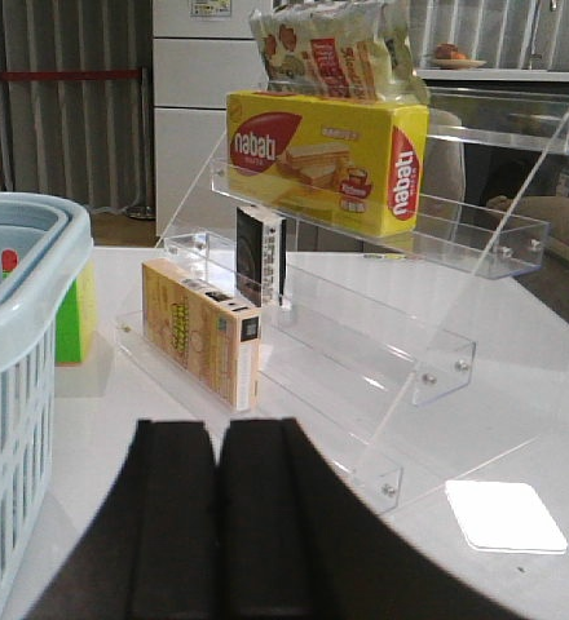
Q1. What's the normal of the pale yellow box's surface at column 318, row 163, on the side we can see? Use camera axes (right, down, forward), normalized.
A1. x=-0.76, y=0.23, z=-0.61

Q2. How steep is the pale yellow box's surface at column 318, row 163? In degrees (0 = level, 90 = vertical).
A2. 88°.

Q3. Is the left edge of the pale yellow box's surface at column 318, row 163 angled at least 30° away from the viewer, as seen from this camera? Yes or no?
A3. Yes.

